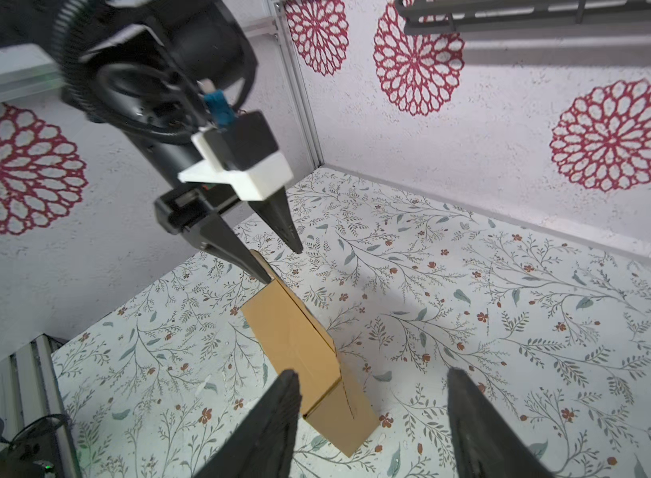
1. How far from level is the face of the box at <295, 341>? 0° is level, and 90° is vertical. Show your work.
Normal (right, down, forward): (-0.31, -0.67, -0.67)
Up: (-0.25, -0.73, -0.63)
Result: 6°
